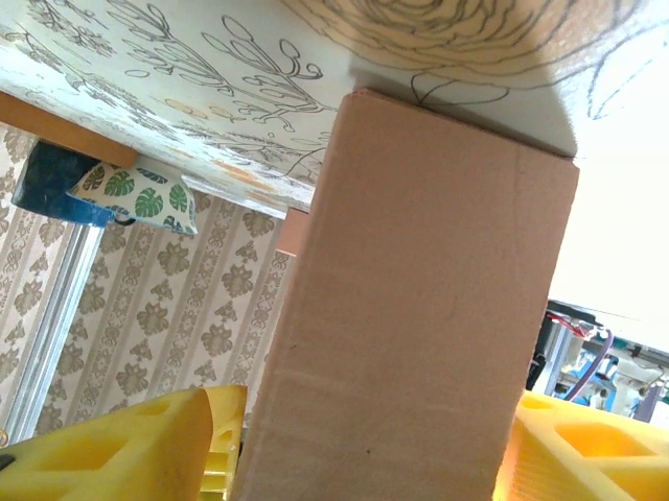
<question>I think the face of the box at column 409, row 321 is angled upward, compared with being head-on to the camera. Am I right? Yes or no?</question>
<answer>no</answer>
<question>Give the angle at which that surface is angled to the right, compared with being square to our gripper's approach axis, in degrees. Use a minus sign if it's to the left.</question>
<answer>2</answer>
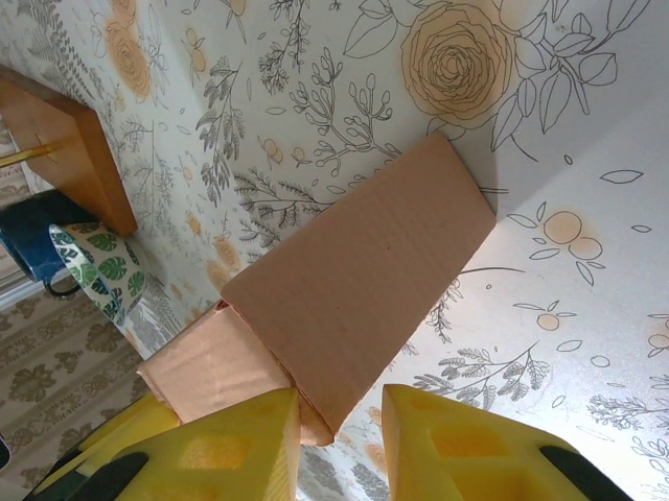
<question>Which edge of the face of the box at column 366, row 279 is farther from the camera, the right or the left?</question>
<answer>the right edge</answer>
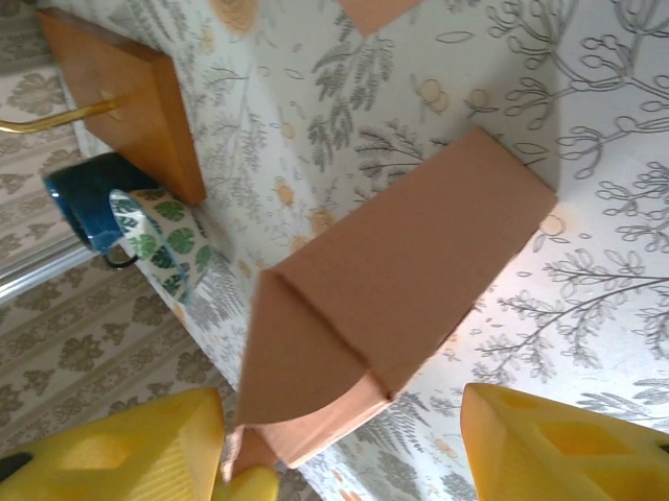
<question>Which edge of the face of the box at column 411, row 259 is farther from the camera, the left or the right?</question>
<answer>the right edge</answer>
